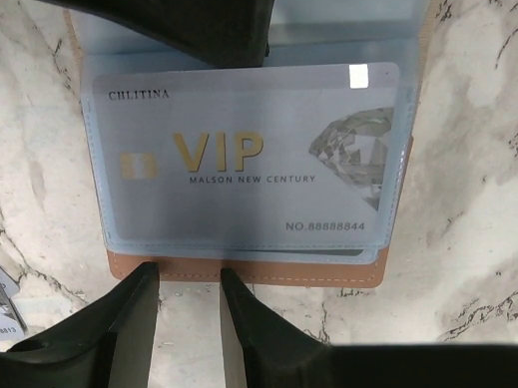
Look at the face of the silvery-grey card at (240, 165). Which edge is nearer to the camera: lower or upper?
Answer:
Upper
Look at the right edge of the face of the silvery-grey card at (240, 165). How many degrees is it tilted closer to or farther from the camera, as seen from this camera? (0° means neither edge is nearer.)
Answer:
Closer by 3°
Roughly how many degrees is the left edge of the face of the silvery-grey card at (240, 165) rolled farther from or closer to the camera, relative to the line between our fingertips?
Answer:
Farther by 7°
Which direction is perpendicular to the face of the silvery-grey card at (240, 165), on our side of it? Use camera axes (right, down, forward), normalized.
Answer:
[0.00, 0.41, -0.91]
